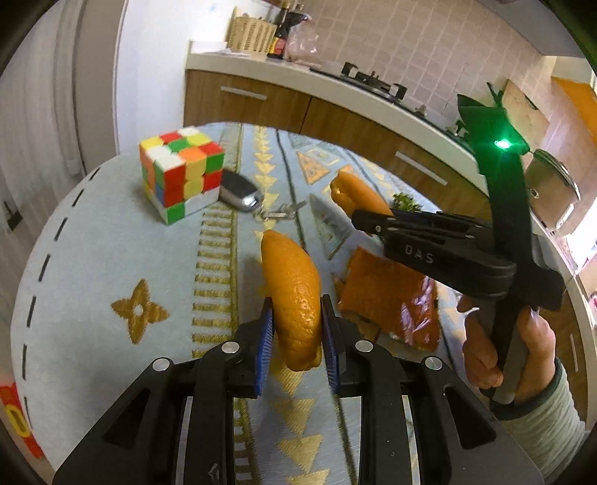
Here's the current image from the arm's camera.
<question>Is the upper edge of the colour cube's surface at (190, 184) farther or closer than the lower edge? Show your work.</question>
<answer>Normal (right, down, forward): [0.73, 0.64, -0.24]
Result: Closer.</answer>
